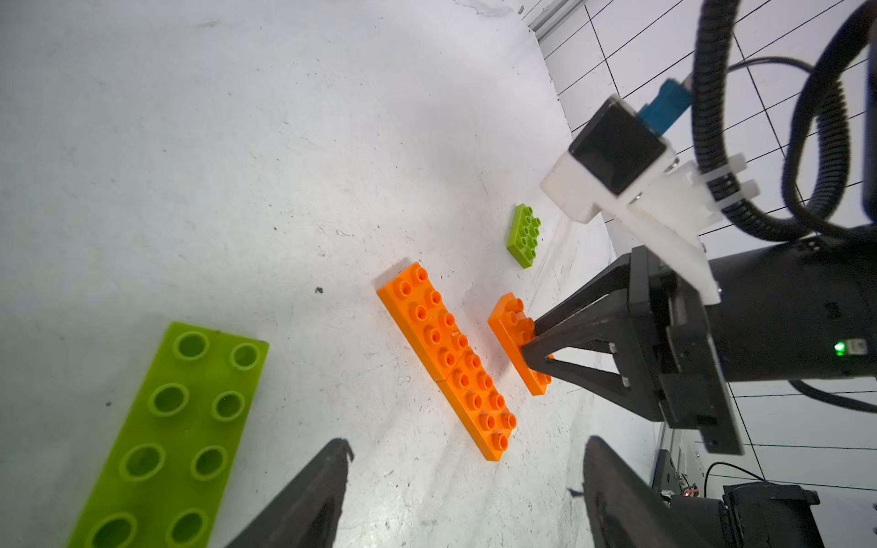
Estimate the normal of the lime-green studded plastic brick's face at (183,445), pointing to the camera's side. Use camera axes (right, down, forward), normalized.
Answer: [0.62, -0.33, -0.71]
